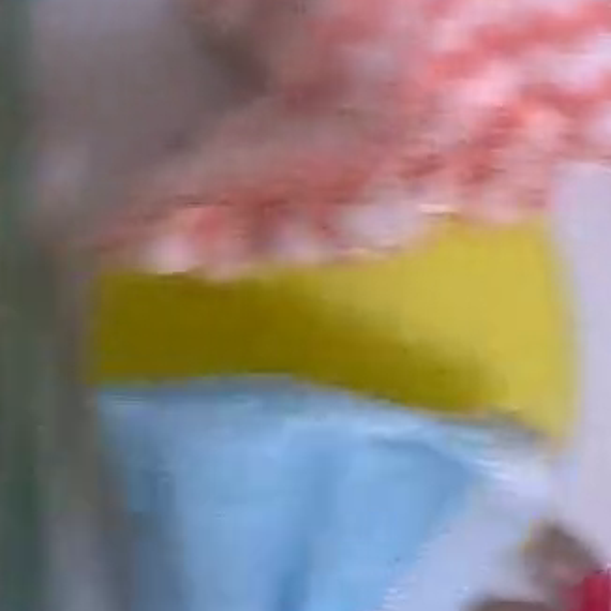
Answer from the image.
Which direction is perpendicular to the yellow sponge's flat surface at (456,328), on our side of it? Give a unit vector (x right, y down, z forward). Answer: [0.00, -0.05, -1.00]
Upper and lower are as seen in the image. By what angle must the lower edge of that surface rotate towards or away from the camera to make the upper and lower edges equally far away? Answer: Turn it away from the camera by 2°
